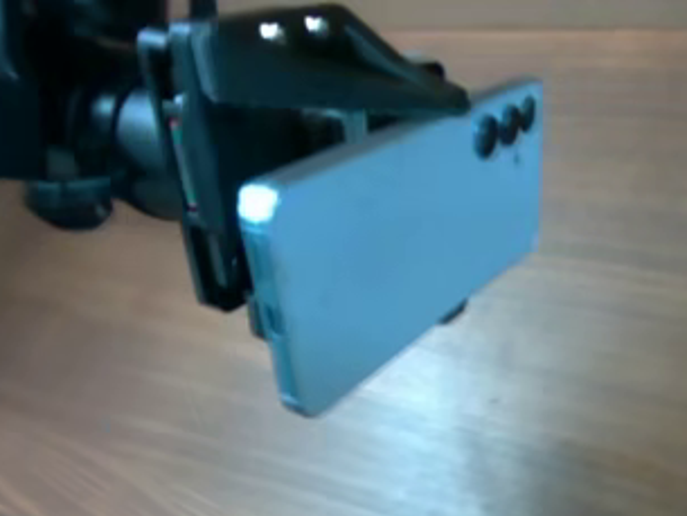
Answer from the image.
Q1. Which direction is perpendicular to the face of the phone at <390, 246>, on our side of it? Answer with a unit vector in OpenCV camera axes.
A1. (0.72, 0.19, -0.67)

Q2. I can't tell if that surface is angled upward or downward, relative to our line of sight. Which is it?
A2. Downward.

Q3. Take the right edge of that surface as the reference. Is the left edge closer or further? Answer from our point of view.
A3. Closer.

